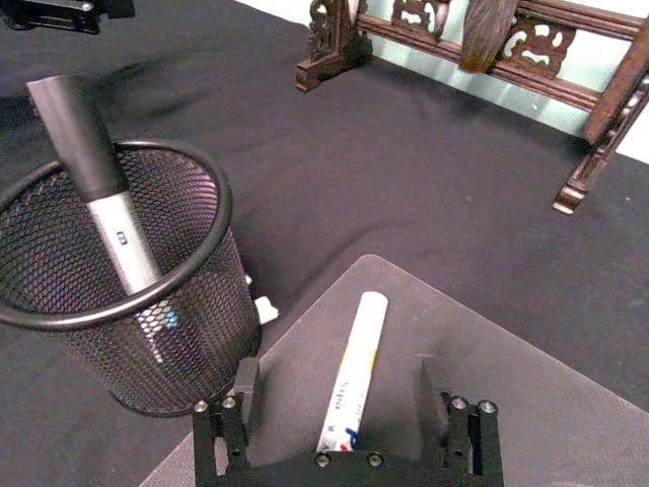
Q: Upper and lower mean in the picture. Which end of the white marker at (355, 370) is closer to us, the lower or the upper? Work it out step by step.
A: Ends: lower (333, 456); upper (375, 292)
Axis, upper to lower (right, down, forward): x=-0.28, y=0.70, z=-0.65
Result: lower
